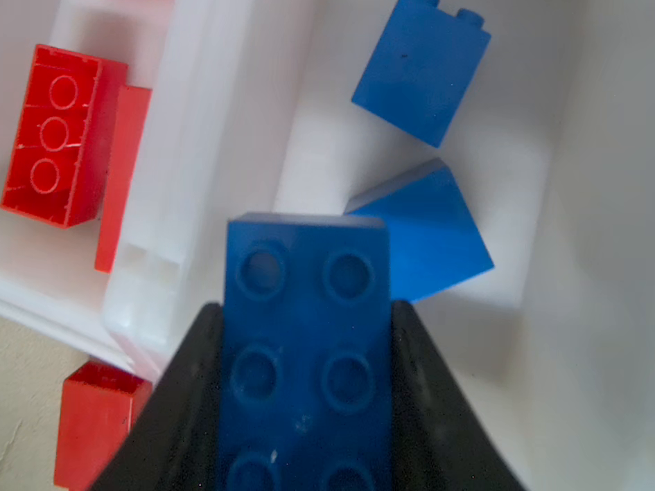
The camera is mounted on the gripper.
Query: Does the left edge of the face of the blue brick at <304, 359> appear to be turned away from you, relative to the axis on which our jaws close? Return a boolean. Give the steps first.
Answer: Normal (right, down, forward): (-0.10, 0.13, -0.99)
Line between the fingertips: (1.00, -0.01, 0.05)
Result: true
